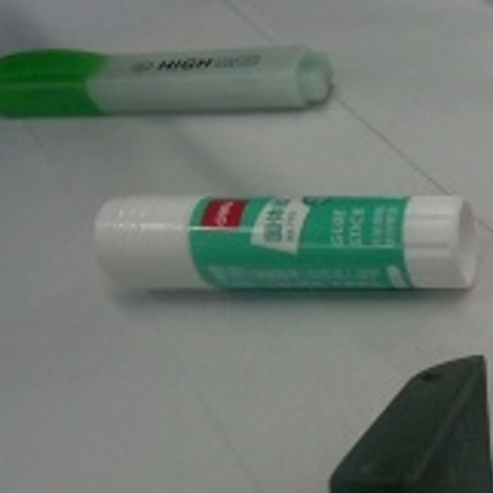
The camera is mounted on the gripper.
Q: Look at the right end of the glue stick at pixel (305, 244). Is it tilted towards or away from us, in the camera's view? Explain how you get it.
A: Ends: right (475, 247); left (97, 240)
Axis, left to right (right, down, forward): [0.88, -0.02, -0.47]
Result: Towards us
